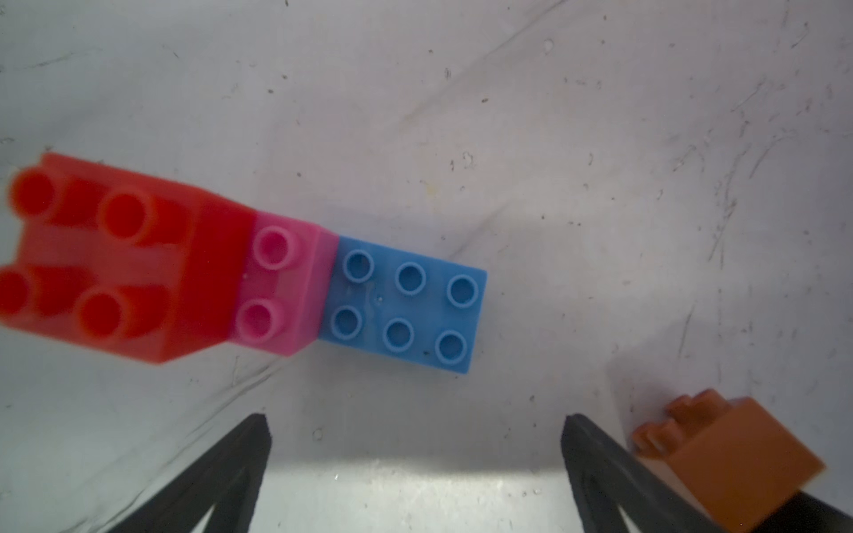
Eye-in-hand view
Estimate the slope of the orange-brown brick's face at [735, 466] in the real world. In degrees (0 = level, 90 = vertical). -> 24°
